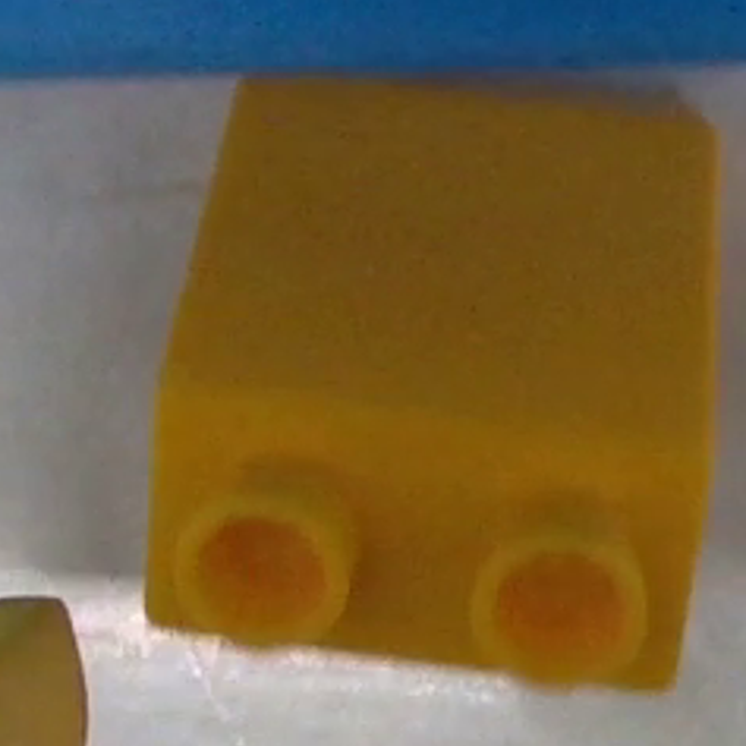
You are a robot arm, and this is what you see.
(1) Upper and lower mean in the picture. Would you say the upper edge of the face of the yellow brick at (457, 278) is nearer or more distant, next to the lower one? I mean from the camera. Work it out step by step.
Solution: Normal (right, down, forward): (0.04, -0.52, -0.85)
Result: More distant.
